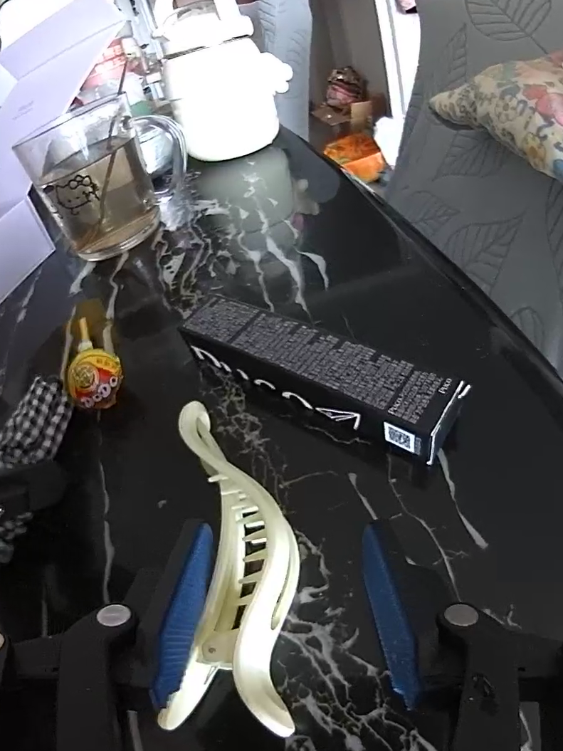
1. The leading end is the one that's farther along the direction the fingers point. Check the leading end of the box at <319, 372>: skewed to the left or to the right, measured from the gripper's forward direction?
Left.
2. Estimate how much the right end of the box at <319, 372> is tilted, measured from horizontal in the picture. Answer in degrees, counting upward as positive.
-23
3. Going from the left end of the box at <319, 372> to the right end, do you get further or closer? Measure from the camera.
Closer.
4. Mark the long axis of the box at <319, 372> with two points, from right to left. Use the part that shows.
<453, 431> and <184, 316>
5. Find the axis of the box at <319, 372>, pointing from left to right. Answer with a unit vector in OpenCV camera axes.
x=0.76, y=0.34, z=-0.55
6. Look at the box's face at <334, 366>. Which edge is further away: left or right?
Left.
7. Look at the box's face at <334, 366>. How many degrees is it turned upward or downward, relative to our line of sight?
Up by 43 degrees.
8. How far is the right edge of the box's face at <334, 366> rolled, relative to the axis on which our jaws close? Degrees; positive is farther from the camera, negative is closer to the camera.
-12
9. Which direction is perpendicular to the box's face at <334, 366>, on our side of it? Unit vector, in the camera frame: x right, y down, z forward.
x=-0.22, y=-0.66, z=-0.72
